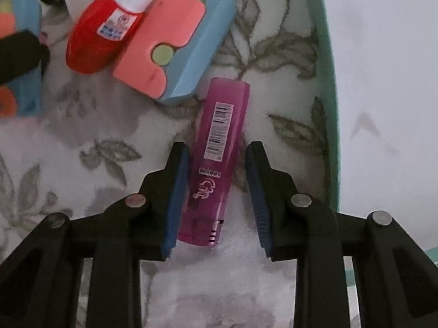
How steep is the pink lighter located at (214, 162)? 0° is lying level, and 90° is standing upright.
4 deg

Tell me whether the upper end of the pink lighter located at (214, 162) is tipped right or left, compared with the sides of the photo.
right

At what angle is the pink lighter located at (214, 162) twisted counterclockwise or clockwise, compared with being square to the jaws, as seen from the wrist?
clockwise by 12 deg

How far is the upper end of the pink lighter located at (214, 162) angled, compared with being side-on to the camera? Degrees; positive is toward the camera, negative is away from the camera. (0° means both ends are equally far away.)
0

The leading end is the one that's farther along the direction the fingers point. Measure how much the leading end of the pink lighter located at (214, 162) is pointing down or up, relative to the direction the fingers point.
up by 58 deg

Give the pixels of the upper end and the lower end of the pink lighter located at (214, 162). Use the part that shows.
(228, 78) and (198, 245)

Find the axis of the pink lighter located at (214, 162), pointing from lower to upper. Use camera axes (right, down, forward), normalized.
[0.17, -0.99, 0.00]

